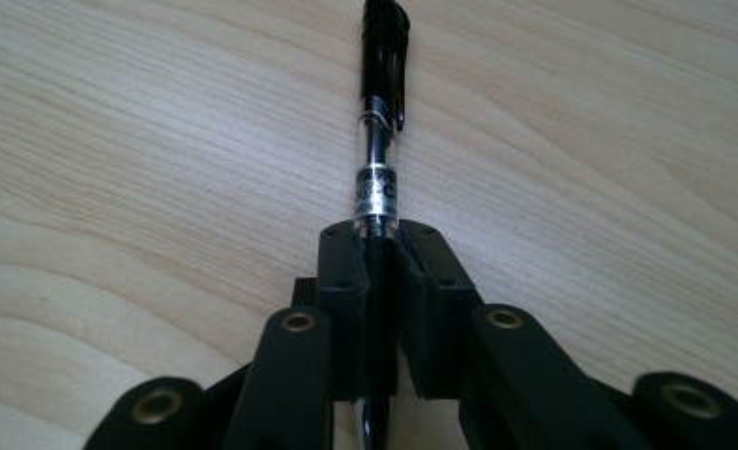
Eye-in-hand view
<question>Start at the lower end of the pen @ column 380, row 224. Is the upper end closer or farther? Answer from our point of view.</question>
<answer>farther</answer>
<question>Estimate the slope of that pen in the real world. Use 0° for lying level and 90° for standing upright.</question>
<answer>2°</answer>
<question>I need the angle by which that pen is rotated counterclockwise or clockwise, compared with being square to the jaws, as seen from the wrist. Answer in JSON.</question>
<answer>{"direction": "CW", "degrees": 2}</answer>
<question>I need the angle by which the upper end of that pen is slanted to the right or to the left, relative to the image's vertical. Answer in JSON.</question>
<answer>{"direction": "none", "degrees": 0}</answer>
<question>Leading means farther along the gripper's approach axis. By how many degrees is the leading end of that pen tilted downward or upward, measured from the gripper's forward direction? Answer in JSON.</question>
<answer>{"direction": "up", "degrees": 55}</answer>
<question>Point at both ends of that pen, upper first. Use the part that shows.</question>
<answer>column 381, row 0 and column 379, row 448</answer>
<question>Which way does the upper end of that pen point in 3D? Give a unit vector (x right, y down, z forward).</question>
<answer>(0.01, -0.95, 0.30)</answer>
